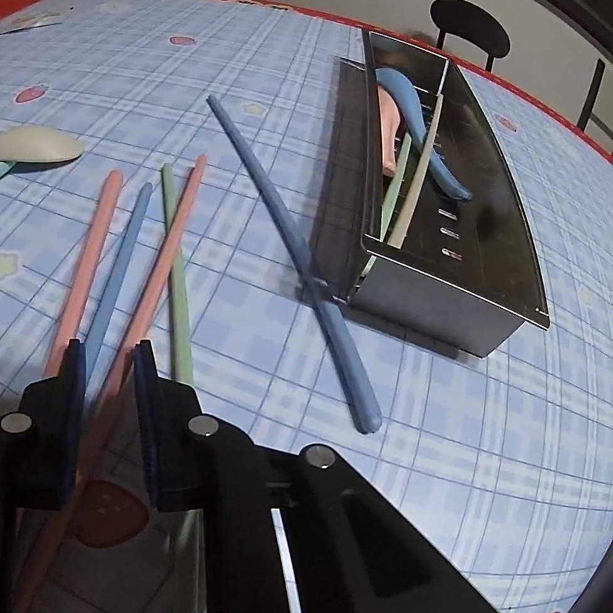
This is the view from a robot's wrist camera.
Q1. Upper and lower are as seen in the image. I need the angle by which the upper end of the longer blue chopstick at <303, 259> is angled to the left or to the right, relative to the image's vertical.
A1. Left by 26°.

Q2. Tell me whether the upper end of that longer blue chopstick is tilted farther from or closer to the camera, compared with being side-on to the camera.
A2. Farther.

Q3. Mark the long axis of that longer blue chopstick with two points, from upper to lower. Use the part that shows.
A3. <209, 95> and <371, 433>

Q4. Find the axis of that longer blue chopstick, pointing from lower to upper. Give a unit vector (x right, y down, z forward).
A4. [-0.37, -0.83, 0.41]

